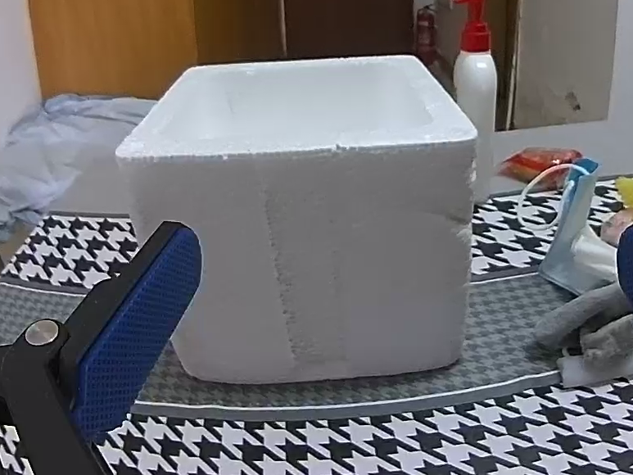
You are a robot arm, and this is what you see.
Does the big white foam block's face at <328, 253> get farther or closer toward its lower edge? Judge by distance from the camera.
farther
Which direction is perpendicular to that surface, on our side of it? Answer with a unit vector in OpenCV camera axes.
(0.03, 0.55, -0.83)
